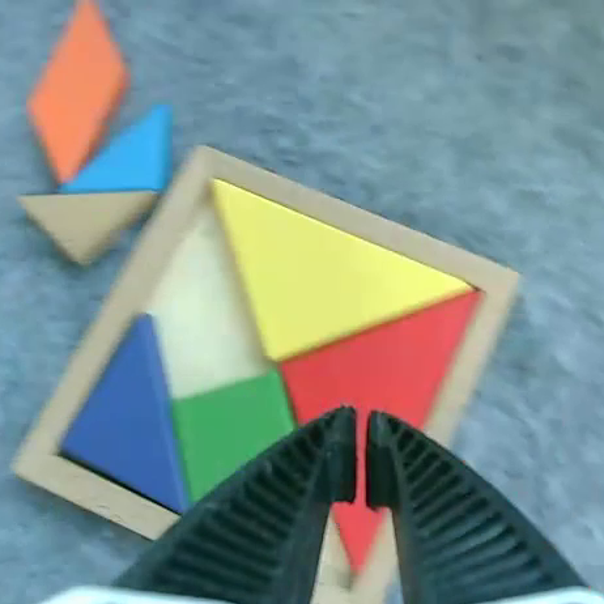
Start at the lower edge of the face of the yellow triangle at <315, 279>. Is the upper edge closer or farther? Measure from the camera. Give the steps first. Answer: Normal (right, down, forward): (-0.16, -0.27, -0.95)
Result: farther
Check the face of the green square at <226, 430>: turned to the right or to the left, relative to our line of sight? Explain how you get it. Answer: Normal (right, down, forward): (-0.17, -0.25, -0.95)
Result: to the left
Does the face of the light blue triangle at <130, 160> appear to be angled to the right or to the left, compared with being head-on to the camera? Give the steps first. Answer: Normal (right, down, forward): (-0.15, -0.24, -0.96)
Result: to the left
